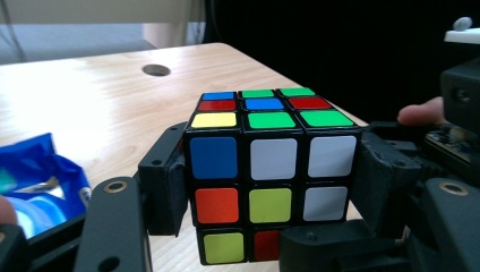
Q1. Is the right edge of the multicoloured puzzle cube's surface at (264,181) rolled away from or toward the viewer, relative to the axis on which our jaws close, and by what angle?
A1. Away by 1°

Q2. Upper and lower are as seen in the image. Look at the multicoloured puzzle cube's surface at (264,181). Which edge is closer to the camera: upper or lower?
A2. Upper

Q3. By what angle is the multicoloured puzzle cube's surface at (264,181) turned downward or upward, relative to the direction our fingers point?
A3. 0°

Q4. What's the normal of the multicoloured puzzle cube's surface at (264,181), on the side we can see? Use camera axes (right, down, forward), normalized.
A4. [0.02, 0.31, -0.95]

